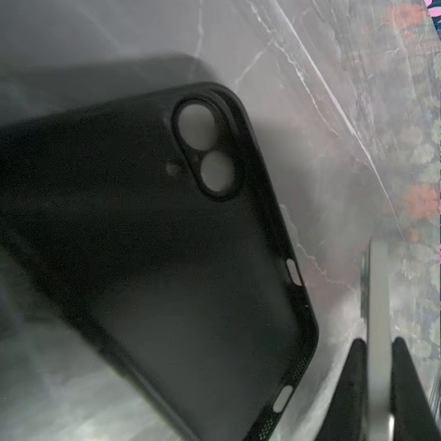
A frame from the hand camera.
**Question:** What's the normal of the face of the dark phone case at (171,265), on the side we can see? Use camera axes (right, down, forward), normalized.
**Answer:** [0.63, 0.07, -0.77]

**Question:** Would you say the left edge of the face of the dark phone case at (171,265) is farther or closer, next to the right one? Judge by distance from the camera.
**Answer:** closer

